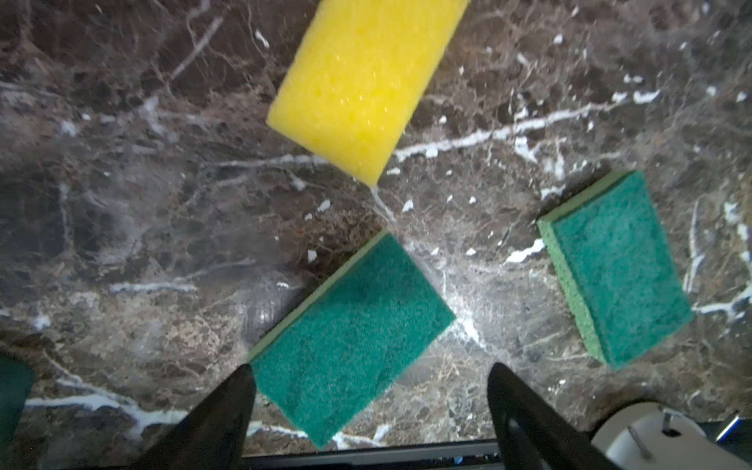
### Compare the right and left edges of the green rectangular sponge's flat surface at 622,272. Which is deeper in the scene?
Right.

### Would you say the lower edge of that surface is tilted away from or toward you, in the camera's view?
Away.

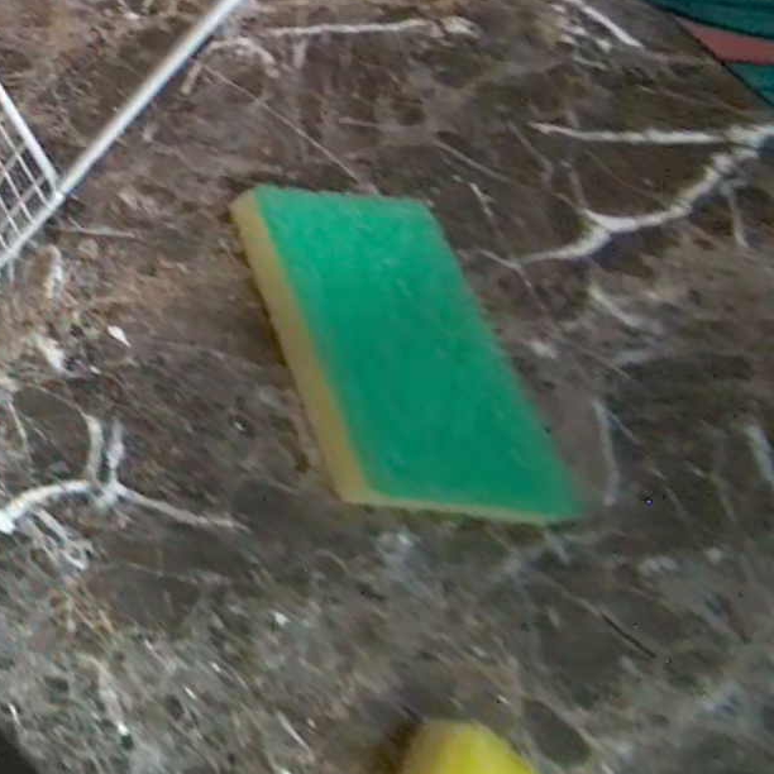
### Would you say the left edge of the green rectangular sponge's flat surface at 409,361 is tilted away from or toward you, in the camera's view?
Toward.

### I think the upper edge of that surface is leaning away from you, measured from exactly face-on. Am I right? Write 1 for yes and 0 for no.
1

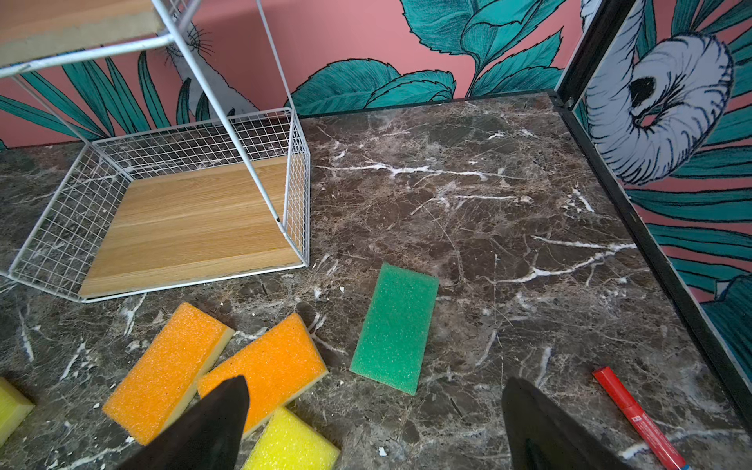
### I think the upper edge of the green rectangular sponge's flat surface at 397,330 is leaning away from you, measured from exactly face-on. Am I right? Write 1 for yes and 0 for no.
1

